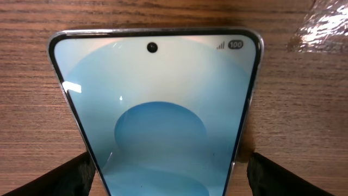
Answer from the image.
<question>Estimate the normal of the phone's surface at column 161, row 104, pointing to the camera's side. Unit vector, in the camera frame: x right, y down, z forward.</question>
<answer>[0.00, 0.51, -0.86]</answer>
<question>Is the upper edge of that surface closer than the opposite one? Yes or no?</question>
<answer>Yes.</answer>
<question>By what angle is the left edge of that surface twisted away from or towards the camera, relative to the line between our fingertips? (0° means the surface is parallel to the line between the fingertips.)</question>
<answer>Towards by 1 deg.</answer>
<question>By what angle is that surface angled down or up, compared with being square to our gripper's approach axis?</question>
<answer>Down by 5 deg.</answer>
